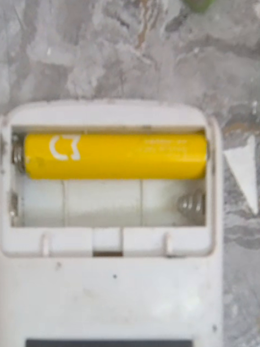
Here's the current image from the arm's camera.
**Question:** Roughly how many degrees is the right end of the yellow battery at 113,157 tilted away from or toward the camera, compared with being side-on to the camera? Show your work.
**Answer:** Ends: right 206,158; left 20,156
Axis, left to right (right, down, forward): x=1.00, y=0.01, z=0.05
Result: 1 degree away

